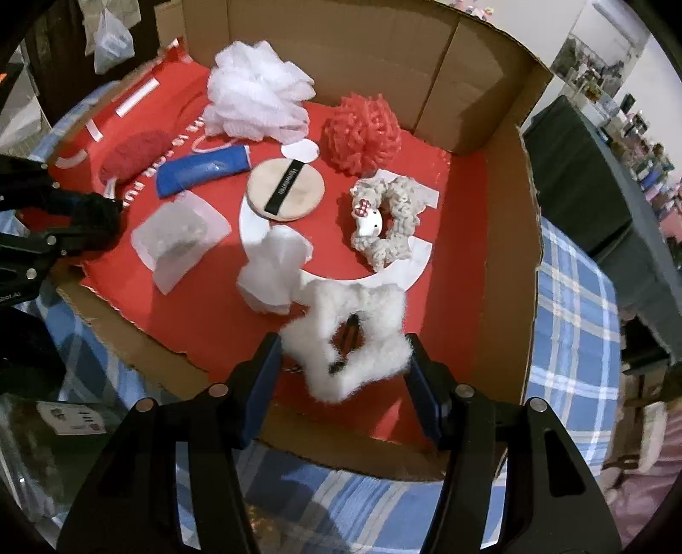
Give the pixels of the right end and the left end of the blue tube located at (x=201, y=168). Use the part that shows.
(x=249, y=156) and (x=155, y=183)
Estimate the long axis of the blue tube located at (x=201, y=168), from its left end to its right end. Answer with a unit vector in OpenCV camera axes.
x=0.94, y=-0.23, z=0.23
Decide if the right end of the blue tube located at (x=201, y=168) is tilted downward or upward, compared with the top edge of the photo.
Up.
